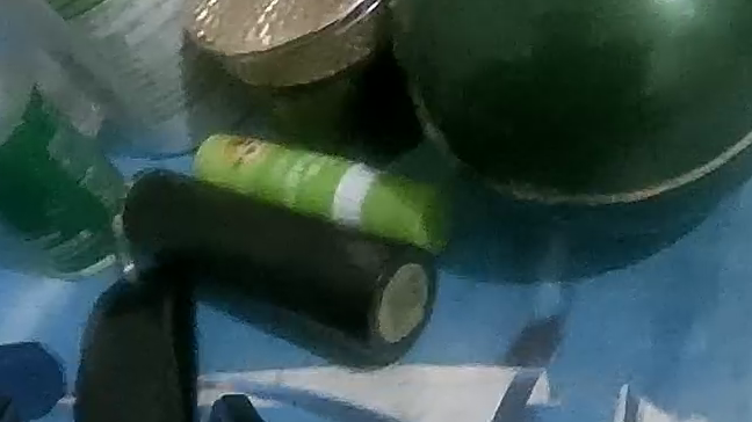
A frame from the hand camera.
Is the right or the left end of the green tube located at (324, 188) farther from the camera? the left end
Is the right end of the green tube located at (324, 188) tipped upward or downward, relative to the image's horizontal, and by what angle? downward by 17°
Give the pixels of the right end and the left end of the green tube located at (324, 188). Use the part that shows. (450, 227) and (197, 149)
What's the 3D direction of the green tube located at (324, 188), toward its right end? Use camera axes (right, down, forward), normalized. [0.79, 0.25, -0.55]
